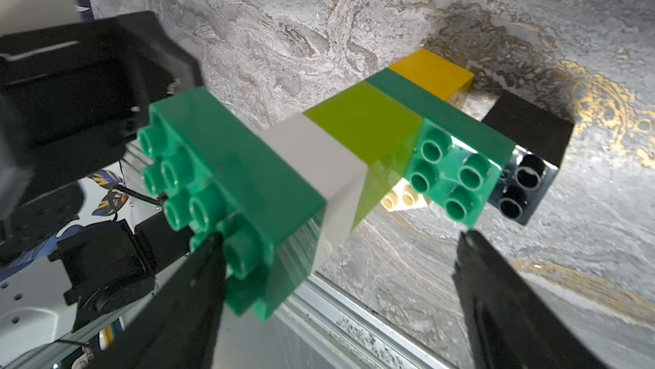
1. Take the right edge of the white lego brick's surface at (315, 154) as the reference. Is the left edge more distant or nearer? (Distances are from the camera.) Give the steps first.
Normal (right, down, forward): [0.19, -0.67, -0.72]
Result: nearer
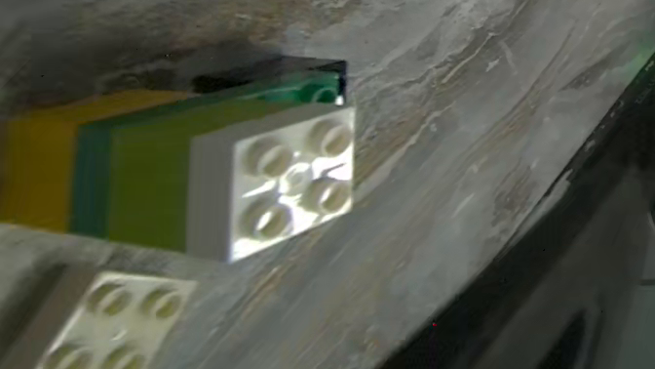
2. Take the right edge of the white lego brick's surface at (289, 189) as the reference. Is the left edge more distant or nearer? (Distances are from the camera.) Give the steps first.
Normal (right, down, forward): [0.59, 0.11, -0.80]
Result: nearer
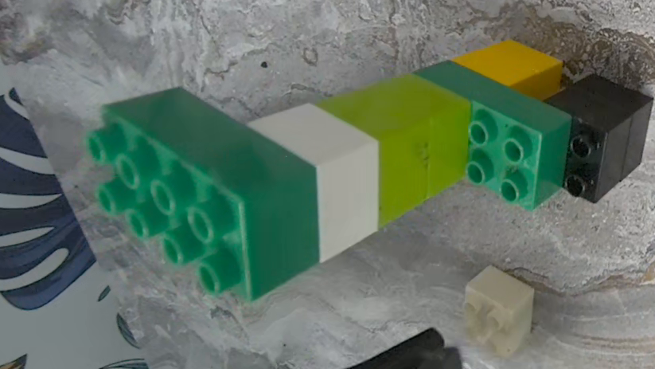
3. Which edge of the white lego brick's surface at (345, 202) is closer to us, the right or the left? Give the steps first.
Normal (right, down, forward): [0.55, 0.34, -0.76]
Result: left
